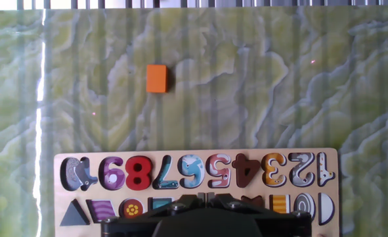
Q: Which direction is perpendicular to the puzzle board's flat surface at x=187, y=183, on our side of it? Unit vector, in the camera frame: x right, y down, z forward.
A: x=-0.08, y=0.00, z=-1.00
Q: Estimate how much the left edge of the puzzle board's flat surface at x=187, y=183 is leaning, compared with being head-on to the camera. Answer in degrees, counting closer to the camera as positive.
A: -6
